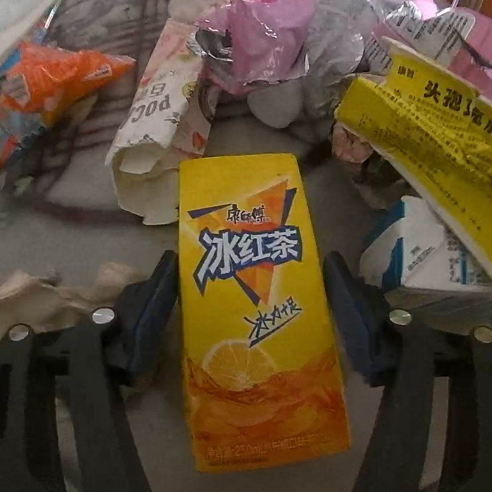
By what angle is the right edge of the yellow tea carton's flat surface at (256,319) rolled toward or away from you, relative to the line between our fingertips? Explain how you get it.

Normal (right, down, forward): [0.00, -0.38, -0.93]
Line between the fingertips: [1.00, 0.01, -0.01]
Result: 0°

